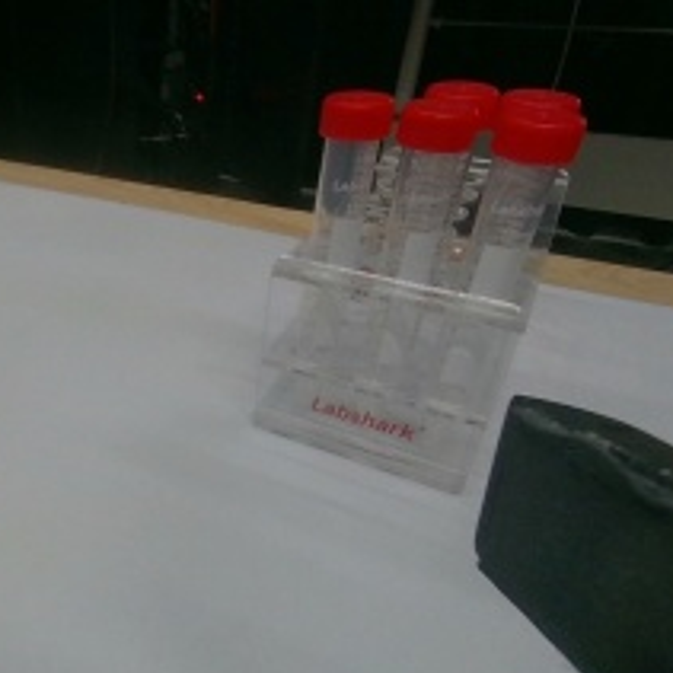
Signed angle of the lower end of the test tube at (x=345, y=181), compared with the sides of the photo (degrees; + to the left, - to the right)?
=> 9
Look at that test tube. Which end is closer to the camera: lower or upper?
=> upper
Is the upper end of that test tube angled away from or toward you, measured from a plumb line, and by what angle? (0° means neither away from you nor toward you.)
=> toward by 7 degrees
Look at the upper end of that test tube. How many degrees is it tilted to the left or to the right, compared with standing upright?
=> left by 1 degree
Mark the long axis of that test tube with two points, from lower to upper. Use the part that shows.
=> (x=332, y=265) and (x=360, y=90)
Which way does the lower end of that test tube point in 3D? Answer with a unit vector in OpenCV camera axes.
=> x=-0.13, y=0.79, z=0.60
